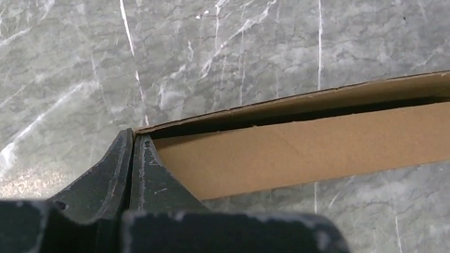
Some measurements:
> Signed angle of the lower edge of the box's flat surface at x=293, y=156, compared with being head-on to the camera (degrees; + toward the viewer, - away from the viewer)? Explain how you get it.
Normal (right, down, forward): [0.34, -0.17, -0.93]
Result: 7
